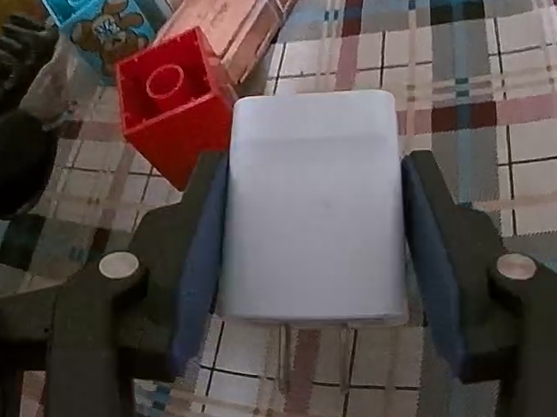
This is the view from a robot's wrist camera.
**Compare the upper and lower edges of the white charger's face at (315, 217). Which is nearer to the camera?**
The lower edge.

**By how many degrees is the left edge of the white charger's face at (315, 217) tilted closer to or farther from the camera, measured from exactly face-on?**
Farther from the camera by 6°.

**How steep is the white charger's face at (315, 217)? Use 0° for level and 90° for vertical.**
15°.

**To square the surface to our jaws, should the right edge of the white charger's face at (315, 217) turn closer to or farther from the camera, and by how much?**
Turn it farther from the camera by 7°.

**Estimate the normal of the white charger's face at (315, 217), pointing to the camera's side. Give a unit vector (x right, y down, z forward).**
(-0.17, -0.27, -0.95)

